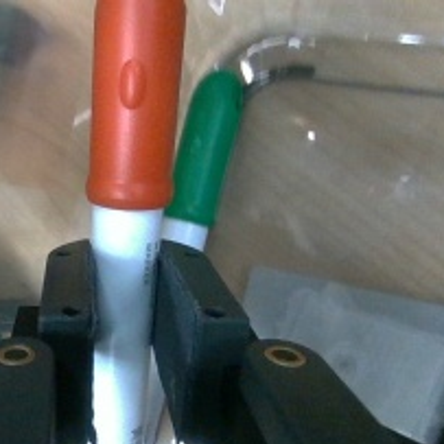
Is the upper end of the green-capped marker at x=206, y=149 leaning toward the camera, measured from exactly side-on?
no

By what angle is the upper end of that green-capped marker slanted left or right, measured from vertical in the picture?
right by 14 degrees

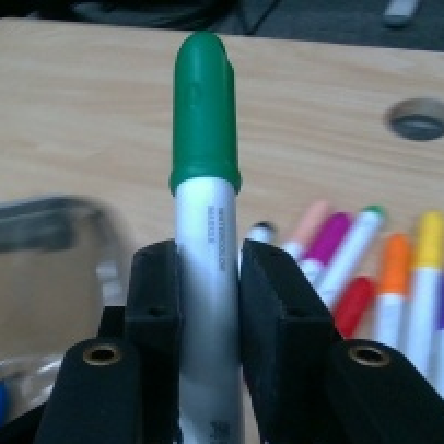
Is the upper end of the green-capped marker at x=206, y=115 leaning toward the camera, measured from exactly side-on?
no

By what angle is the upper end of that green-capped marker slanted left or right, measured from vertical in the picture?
left by 2 degrees

